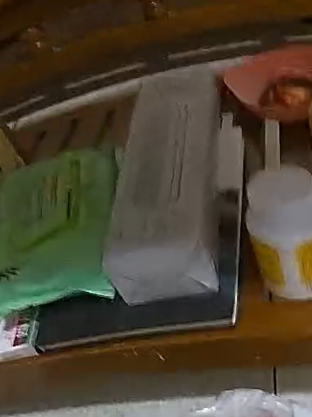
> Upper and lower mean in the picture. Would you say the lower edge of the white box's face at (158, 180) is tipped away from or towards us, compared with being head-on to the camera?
Towards
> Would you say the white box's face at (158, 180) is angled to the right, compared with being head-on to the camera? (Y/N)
N
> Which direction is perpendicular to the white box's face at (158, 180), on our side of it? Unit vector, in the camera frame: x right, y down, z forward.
(-0.31, -0.70, -0.64)
